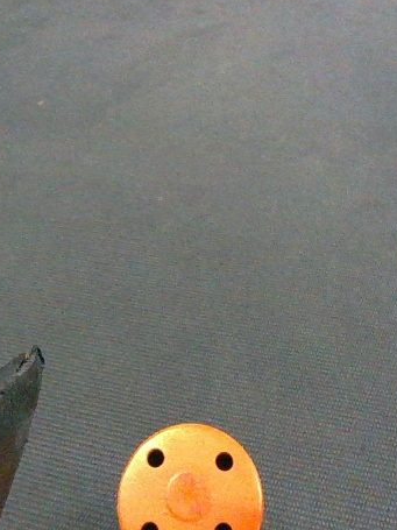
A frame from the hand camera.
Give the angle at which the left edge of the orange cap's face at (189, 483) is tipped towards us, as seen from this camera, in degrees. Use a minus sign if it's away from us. 0
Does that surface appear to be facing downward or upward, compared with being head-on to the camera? Up.
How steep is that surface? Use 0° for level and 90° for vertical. 5 degrees.
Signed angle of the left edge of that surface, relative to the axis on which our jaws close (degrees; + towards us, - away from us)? -2
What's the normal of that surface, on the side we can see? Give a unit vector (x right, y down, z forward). x=0.01, y=-0.58, z=-0.81
